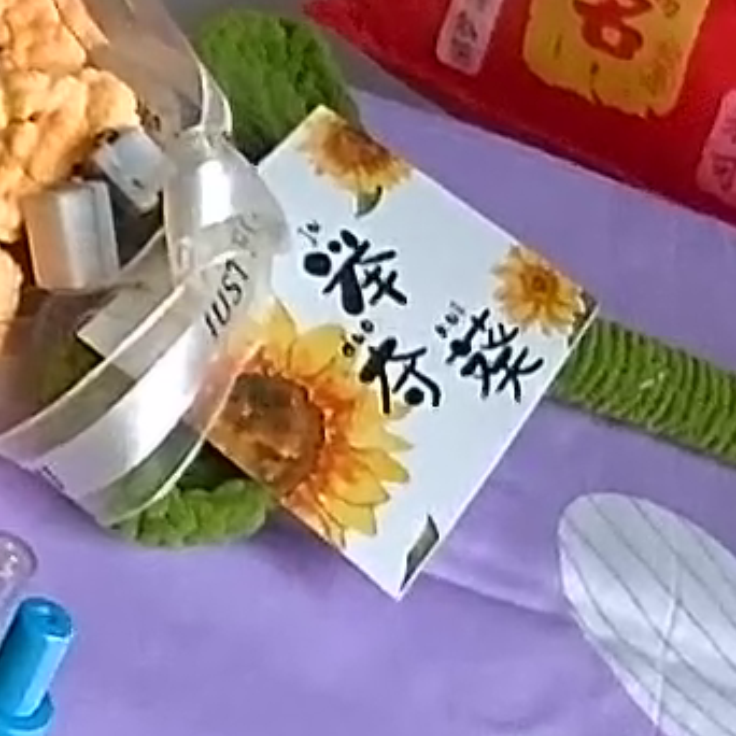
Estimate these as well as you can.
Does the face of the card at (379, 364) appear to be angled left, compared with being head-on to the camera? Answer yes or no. No.
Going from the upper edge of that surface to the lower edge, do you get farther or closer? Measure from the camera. Closer.
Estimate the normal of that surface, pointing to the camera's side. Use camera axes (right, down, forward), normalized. x=0.34, y=-0.55, z=-0.77
